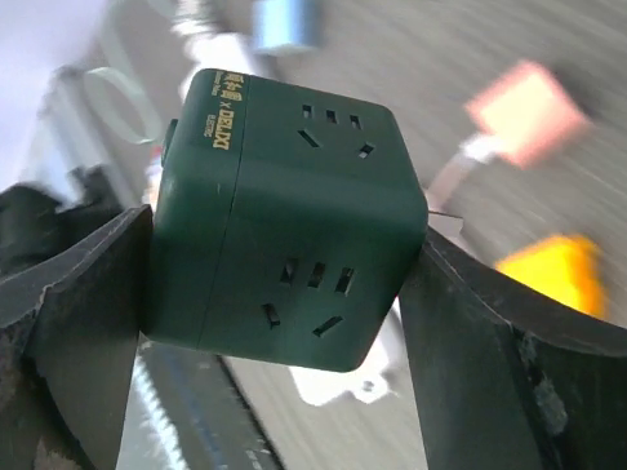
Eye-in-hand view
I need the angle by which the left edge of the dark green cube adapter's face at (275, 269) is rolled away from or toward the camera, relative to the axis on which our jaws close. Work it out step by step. Normal (right, down, forward): (0.06, 0.60, -0.80)
Line between the fingertips: (1.00, 0.00, 0.05)
Result: toward the camera by 1 degree
